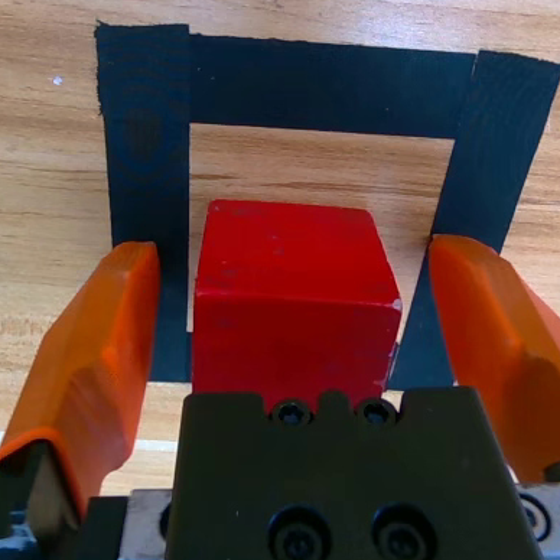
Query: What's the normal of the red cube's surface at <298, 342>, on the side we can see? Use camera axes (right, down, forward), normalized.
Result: [0.04, 0.56, -0.83]
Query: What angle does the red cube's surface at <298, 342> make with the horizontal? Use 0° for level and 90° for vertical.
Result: 1 degree
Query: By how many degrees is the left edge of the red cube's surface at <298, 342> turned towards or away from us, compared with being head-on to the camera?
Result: towards us by 5 degrees
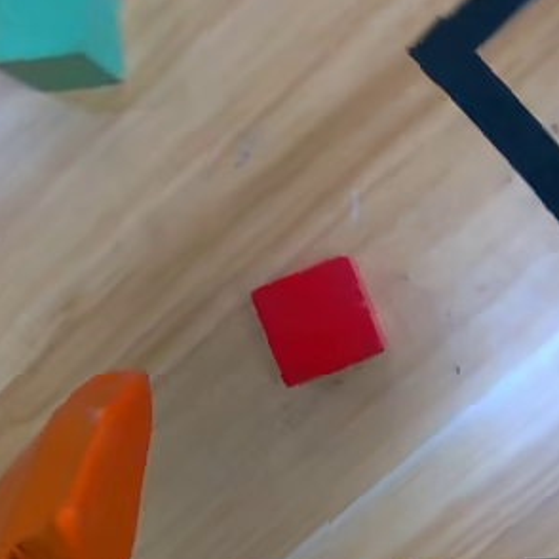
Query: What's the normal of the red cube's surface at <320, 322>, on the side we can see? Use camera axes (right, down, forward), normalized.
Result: [-0.17, -0.01, -0.98]
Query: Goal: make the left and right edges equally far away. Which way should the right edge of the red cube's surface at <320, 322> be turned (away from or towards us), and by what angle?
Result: turn it away from us by 7 degrees
